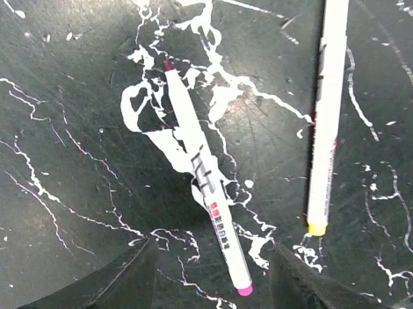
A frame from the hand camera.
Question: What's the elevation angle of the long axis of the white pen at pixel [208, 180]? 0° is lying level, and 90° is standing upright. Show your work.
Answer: Ends: upper [167, 60]; lower [247, 295]
Axis, lower to upper (right, down, forward): [-0.31, -0.92, -0.26]
Up: [0.15, 0.33, -0.93]
Result: 7 degrees.

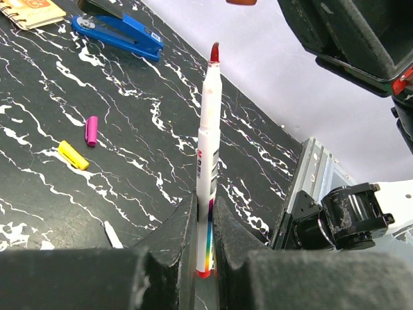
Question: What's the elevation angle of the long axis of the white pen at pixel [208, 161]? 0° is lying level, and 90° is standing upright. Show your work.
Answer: Ends: upper [215, 42]; lower [201, 277]
Axis, lower to upper (right, down, forward): [0.05, -0.91, -0.42]
Up: [0.51, -0.51, -0.69]
Result: 51 degrees.

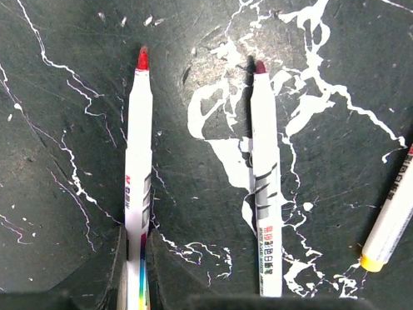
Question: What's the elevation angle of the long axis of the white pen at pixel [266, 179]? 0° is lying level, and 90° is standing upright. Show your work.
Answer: Ends: upper [260, 60]; lower [272, 296]
Axis, lower to upper (right, down, forward): [-0.14, -0.90, -0.42]
Up: [0.20, 0.44, -0.88]
Result: 3 degrees.

